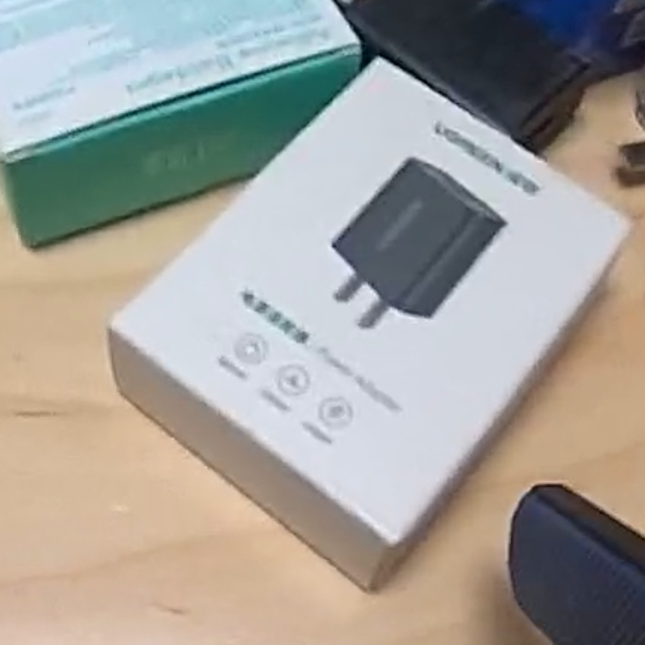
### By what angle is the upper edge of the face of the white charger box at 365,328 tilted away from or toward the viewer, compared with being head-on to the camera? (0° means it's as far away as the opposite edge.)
28° away from the viewer

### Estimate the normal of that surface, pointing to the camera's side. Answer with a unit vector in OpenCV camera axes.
x=0.08, y=-0.47, z=-0.88

